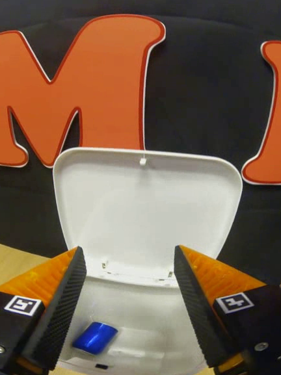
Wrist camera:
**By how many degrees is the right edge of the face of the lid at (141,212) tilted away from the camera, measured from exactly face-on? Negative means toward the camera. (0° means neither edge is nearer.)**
-12

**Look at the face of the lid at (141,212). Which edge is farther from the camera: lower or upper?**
lower

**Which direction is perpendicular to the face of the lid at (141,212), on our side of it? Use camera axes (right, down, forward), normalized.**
(-0.17, 0.43, -0.89)

